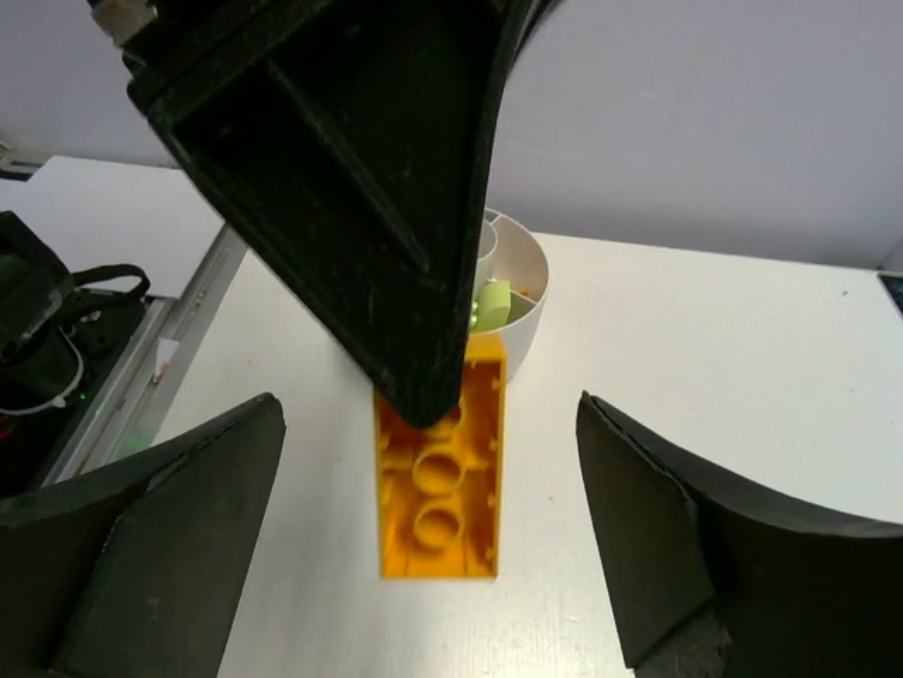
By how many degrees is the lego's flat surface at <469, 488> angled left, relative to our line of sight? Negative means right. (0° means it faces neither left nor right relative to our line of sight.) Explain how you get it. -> Normal (right, down, forward): (-0.03, 0.19, -0.98)
Result: 0
